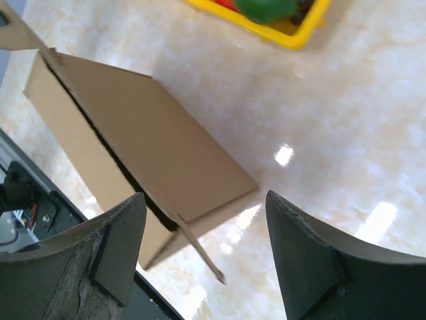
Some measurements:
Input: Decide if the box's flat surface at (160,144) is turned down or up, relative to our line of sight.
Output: Up.
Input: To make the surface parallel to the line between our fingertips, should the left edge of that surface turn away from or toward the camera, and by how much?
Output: Turn it away from the camera by 35 degrees.
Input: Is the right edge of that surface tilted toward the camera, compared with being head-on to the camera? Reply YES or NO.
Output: NO
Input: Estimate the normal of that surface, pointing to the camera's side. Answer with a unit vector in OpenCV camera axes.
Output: [0.59, -0.70, -0.40]
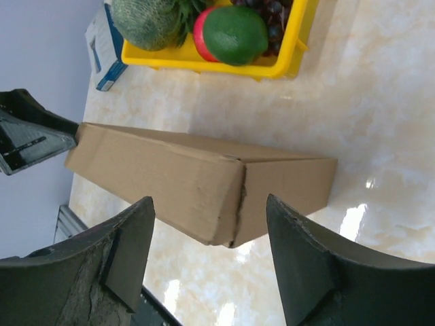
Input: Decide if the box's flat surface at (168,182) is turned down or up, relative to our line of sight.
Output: Up.
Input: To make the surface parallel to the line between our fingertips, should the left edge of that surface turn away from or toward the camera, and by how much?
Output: Turn it toward the camera by 38 degrees.
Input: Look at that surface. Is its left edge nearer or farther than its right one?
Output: Farther.
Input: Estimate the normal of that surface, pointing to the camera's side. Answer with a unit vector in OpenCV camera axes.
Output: [-0.60, -0.28, -0.75]
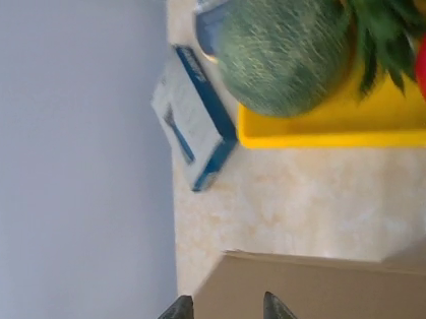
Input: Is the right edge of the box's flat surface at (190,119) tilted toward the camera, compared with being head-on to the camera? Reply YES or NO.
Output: YES
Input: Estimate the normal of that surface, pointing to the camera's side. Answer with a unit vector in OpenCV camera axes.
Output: [-0.84, 0.01, -0.55]
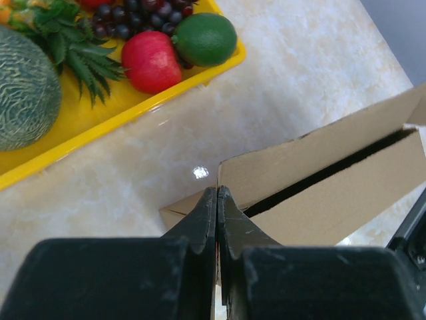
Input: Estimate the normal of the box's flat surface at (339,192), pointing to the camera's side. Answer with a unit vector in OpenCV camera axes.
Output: [0.42, 0.02, -0.91]
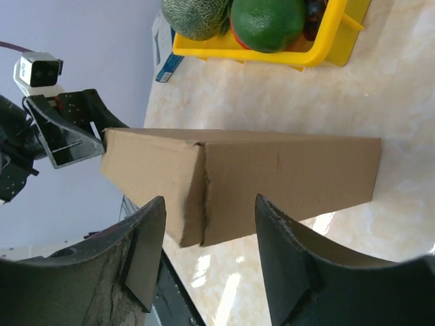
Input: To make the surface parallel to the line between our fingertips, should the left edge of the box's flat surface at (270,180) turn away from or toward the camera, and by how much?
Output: Turn it away from the camera by 32 degrees.
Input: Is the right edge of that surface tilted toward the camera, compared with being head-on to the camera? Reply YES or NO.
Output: NO
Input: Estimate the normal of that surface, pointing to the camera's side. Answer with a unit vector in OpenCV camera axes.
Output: [0.55, 0.12, -0.83]
